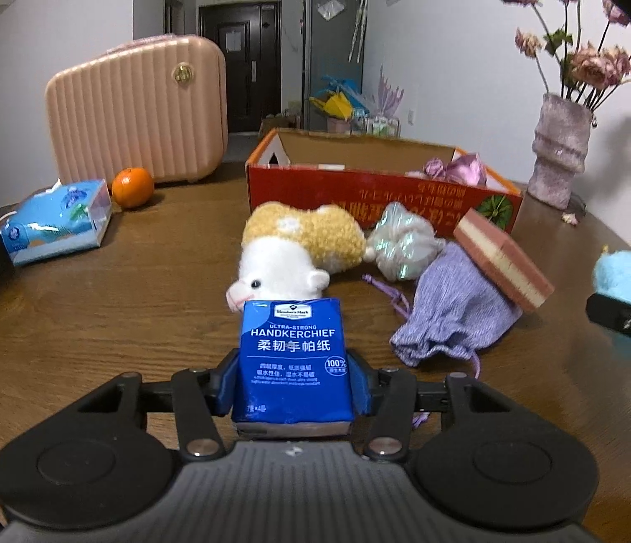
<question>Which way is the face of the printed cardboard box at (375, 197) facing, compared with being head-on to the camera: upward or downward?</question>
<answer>Down</answer>
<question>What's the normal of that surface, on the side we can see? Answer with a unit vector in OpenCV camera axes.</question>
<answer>x=-0.01, y=0.61, z=-0.79</answer>
